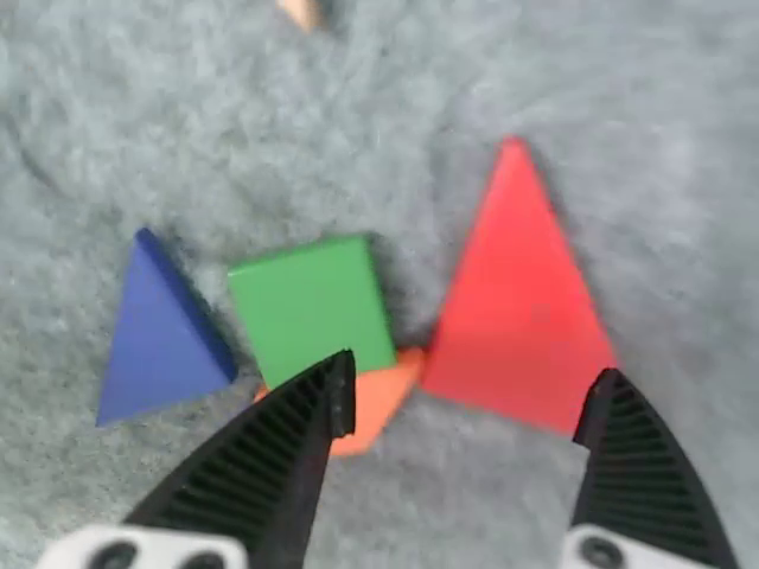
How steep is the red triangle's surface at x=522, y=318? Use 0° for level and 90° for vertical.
1 degree
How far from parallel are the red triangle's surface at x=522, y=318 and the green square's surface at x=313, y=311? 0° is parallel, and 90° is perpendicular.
0 degrees
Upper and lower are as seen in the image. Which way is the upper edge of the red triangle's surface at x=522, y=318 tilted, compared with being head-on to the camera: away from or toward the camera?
toward
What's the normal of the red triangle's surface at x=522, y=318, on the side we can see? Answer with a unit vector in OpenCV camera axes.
(-0.04, 0.45, -0.89)
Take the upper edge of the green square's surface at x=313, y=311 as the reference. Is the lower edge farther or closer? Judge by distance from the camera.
farther
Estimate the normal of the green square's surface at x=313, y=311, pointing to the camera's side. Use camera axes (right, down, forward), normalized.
(-0.04, 0.45, -0.89)
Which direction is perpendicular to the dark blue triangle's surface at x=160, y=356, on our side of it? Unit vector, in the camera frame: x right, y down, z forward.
(-0.07, 0.45, -0.89)
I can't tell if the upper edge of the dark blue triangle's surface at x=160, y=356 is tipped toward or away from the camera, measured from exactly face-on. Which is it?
toward
